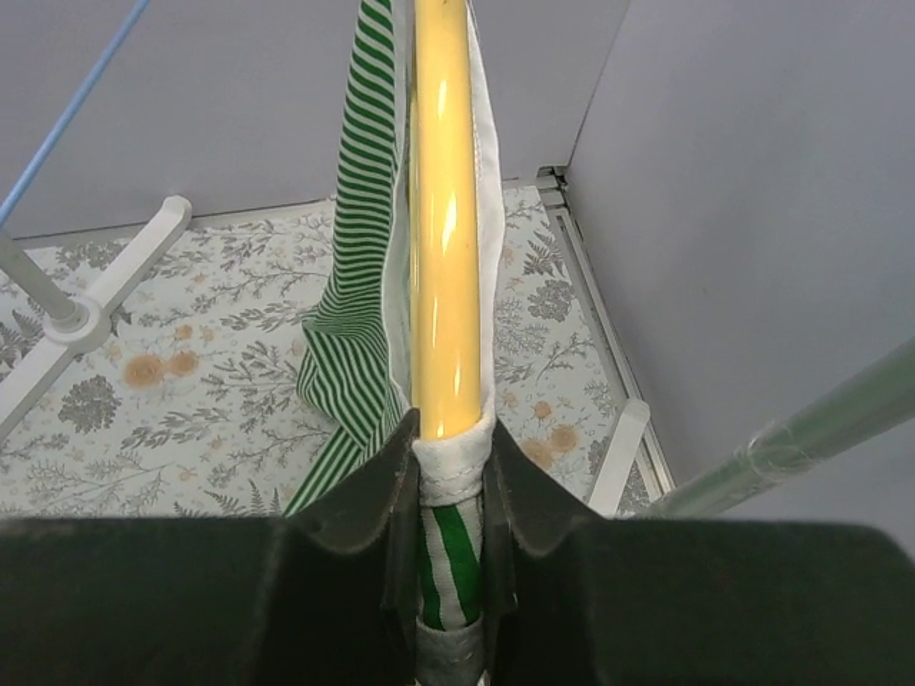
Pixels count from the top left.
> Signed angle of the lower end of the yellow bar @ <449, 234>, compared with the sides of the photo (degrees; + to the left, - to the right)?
-1
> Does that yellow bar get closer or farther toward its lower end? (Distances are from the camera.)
closer
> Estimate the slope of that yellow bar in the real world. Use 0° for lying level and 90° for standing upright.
18°
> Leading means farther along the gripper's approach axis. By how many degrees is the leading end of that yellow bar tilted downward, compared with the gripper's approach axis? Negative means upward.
-33
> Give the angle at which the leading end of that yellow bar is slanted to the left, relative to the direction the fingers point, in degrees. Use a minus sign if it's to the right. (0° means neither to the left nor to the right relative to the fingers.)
1
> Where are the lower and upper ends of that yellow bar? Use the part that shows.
<452, 438> and <445, 0>
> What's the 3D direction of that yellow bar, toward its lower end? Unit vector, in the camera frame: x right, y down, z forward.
(0.02, 0.99, -0.14)
